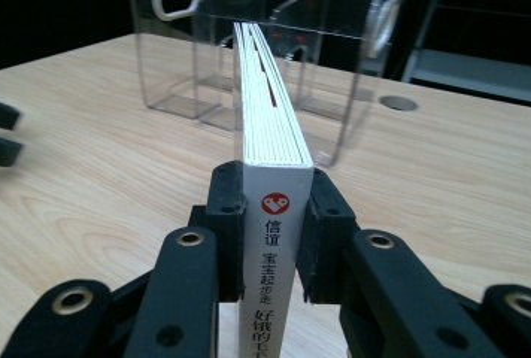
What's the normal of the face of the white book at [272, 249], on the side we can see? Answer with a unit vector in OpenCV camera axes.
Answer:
(0.11, 0.48, -0.87)
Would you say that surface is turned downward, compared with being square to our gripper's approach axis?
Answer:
yes
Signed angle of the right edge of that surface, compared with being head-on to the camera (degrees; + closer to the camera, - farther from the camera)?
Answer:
-9
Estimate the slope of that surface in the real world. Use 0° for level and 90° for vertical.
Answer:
81°
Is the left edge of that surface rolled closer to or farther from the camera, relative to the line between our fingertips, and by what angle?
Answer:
closer by 2°
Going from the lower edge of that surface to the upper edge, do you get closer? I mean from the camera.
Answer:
yes
